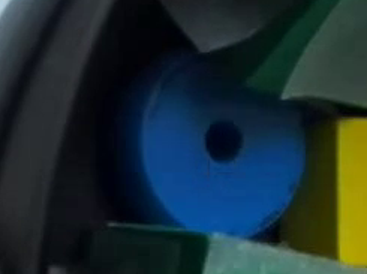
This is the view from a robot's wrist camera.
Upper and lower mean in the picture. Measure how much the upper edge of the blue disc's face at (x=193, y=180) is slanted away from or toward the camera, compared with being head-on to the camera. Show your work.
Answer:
Normal (right, down, forward): x=0.47, y=-0.06, z=-0.88
Result: 2° away from the camera.
